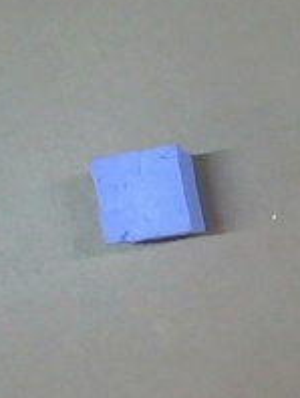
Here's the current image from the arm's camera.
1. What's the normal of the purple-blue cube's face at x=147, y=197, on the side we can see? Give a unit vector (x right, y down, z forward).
(-0.23, -0.05, -0.97)
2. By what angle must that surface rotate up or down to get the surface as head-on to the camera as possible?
Turn it down by 3°.
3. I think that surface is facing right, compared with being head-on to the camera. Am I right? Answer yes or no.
No.
